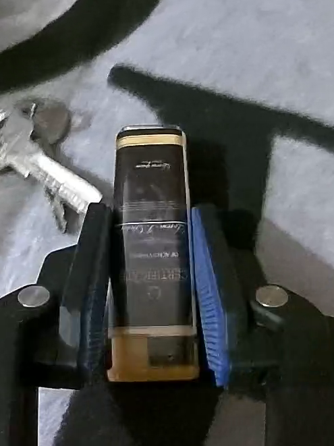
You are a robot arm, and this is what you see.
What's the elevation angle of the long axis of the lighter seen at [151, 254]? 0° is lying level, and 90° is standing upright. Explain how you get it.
Ends: upper [147, 125]; lower [156, 382]
Axis, lower to upper (right, down, forward): (-0.05, -0.95, 0.31)
Up: (0.05, -0.38, -0.93)
Result: 4°

